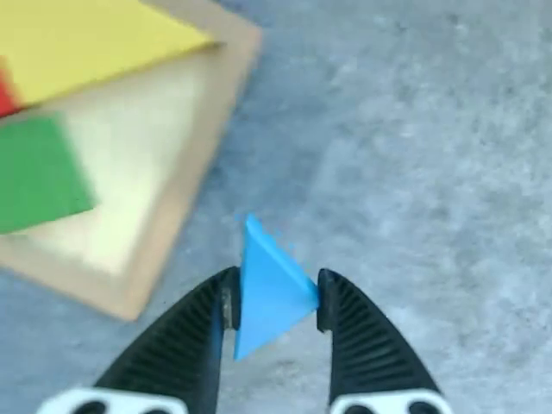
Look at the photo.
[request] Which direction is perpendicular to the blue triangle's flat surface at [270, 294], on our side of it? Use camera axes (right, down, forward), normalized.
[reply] x=0.02, y=0.18, z=-0.98
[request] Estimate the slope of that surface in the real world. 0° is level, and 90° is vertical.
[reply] 4°
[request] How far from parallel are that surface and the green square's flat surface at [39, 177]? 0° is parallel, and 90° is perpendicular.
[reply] 4°
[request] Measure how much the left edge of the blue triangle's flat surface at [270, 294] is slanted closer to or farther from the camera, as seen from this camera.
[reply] 0°
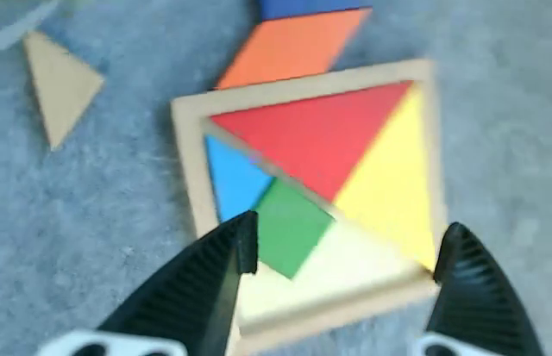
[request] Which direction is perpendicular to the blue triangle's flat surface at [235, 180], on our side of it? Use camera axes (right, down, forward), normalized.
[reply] x=0.23, y=0.19, z=-0.96
